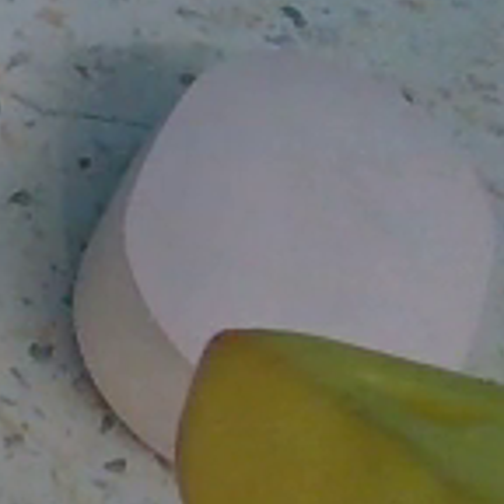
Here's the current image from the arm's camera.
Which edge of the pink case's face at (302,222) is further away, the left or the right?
right
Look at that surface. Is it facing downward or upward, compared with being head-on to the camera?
up
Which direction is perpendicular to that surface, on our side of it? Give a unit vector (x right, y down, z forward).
[0.45, -0.50, -0.74]
